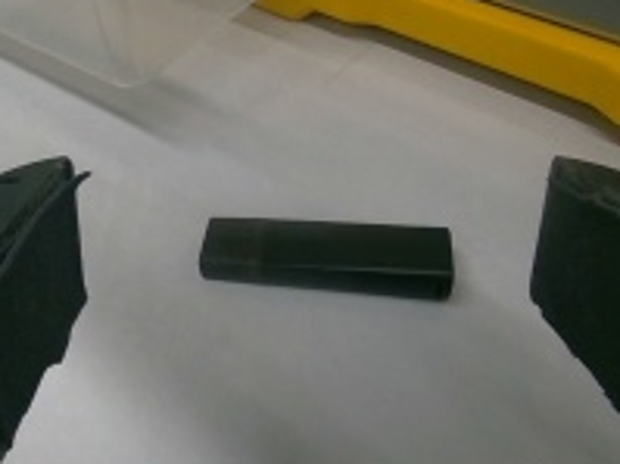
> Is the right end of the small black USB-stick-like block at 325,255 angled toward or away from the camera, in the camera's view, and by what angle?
5 degrees toward
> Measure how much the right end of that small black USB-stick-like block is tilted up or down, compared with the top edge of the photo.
5 degrees down
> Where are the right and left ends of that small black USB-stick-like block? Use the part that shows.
454,267 and 201,244
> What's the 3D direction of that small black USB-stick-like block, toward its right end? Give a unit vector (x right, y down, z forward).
(0.99, 0.08, -0.11)
